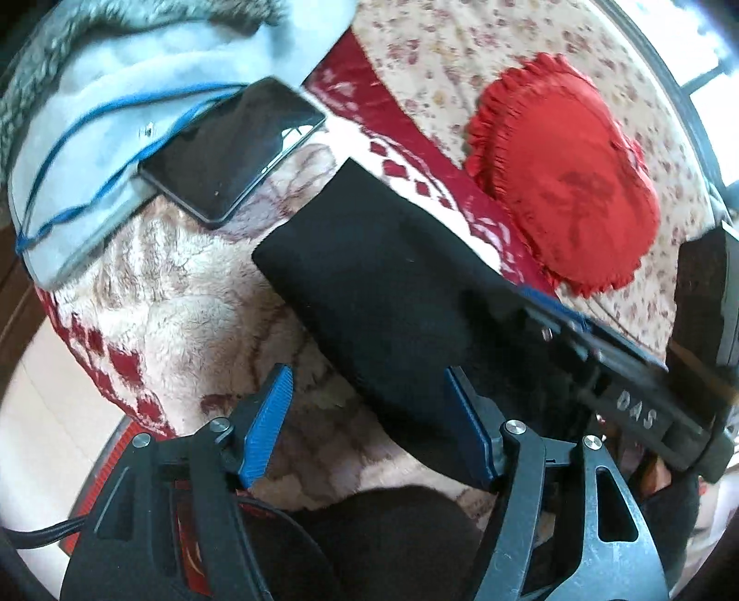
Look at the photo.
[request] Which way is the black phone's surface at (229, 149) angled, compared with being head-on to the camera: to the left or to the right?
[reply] Right.
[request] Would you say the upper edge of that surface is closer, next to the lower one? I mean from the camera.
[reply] No.
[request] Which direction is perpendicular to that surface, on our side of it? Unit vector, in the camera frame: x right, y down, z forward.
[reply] x=0.59, y=-0.23, z=-0.77
